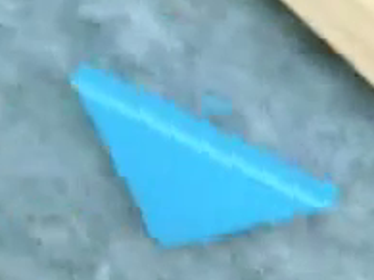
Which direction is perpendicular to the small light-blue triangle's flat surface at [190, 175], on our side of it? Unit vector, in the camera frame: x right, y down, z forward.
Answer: x=-0.28, y=0.40, z=-0.87
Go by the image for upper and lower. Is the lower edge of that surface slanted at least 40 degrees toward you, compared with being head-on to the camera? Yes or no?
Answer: No
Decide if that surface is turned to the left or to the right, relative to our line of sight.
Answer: Left
